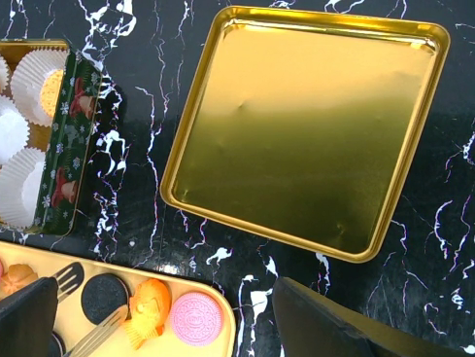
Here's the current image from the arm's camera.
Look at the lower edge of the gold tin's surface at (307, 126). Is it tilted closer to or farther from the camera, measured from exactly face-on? Closer to the camera.
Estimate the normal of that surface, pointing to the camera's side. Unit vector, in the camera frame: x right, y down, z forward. [-0.18, -0.21, -0.96]
